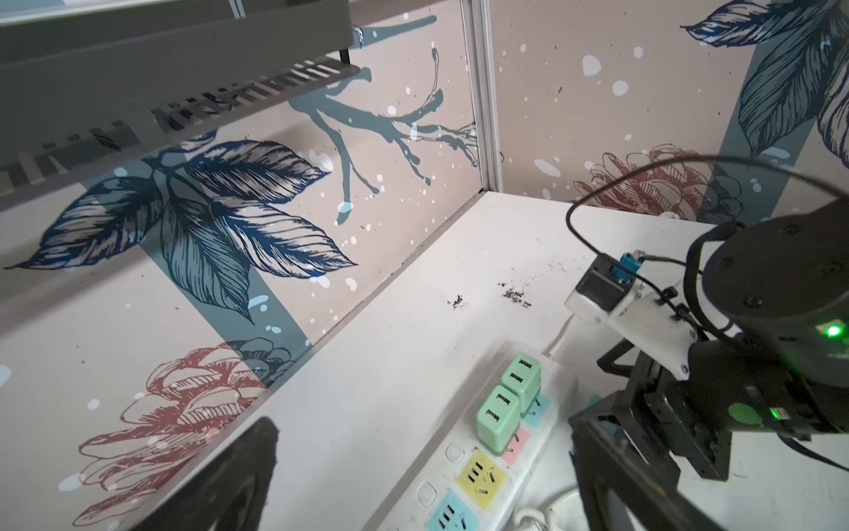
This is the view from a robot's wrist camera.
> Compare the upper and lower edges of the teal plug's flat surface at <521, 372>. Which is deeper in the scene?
the upper edge
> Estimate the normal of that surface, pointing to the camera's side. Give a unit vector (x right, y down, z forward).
x=-0.19, y=-0.78, z=-0.59
